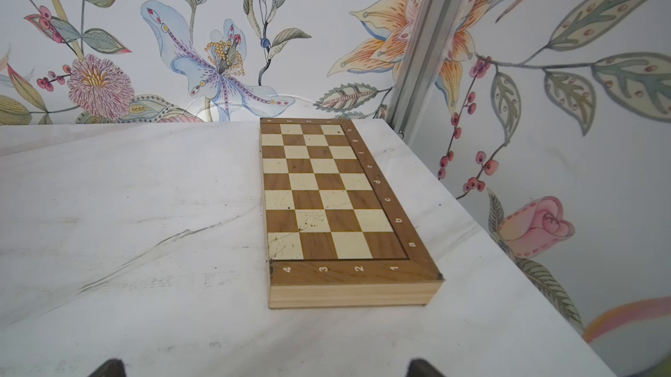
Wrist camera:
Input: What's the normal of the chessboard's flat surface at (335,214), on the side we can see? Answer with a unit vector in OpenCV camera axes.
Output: x=0.18, y=-0.80, z=-0.57
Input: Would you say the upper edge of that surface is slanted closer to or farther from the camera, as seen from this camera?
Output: farther from the camera
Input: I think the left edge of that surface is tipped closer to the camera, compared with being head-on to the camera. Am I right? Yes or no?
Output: yes
